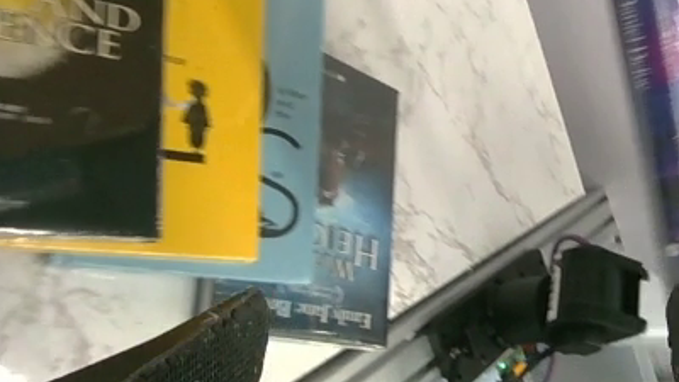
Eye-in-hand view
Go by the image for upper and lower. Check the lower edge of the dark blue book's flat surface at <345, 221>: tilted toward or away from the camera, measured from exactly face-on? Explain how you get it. Normal (right, down, forward): (0.64, -0.19, -0.74)
Result: Toward the camera.
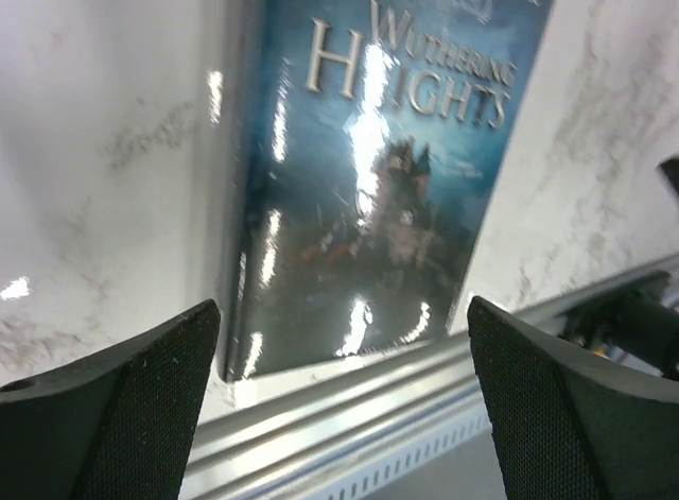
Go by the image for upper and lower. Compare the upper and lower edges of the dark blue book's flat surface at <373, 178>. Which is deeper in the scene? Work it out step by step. Normal (right, down, forward): (0.50, 0.39, -0.77)
Result: The lower edge.
